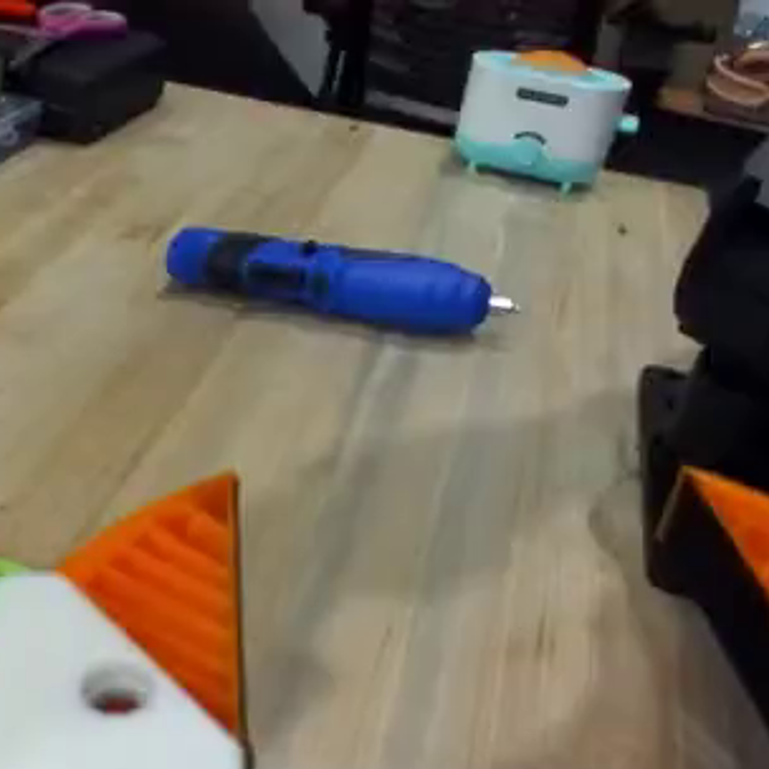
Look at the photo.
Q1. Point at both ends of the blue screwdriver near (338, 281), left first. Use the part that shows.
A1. (168, 250) and (513, 313)

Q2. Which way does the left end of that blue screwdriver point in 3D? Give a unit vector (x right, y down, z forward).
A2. x=-0.98, y=-0.20, z=0.02

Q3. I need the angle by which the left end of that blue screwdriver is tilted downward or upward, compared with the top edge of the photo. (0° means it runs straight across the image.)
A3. 10 deg upward

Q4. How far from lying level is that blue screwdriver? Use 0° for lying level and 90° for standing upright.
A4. 1 deg

